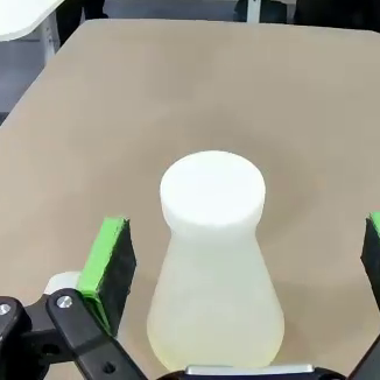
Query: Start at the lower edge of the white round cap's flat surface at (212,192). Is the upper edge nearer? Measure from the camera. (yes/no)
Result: No
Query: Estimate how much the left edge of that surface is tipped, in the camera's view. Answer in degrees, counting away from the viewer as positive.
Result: 0
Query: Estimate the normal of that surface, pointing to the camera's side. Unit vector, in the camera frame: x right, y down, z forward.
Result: (-0.04, -0.70, -0.71)
